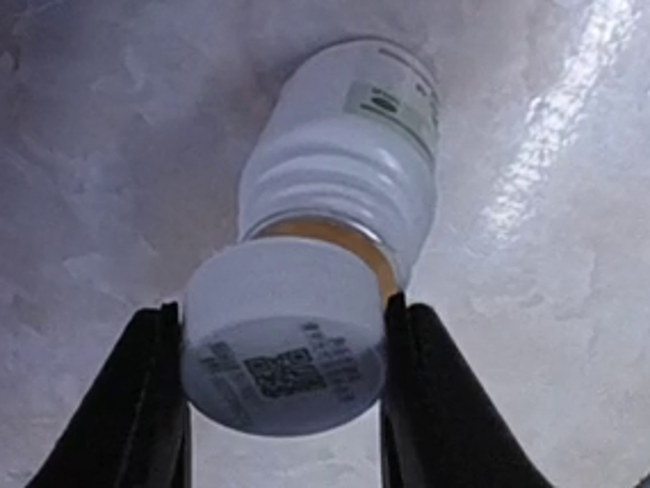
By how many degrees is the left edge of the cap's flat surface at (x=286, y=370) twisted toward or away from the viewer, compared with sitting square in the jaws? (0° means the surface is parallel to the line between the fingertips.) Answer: away by 2 degrees
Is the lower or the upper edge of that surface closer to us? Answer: upper
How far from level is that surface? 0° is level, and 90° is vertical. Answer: 9 degrees
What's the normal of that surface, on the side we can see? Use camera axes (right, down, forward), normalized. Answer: x=0.03, y=0.57, z=-0.82
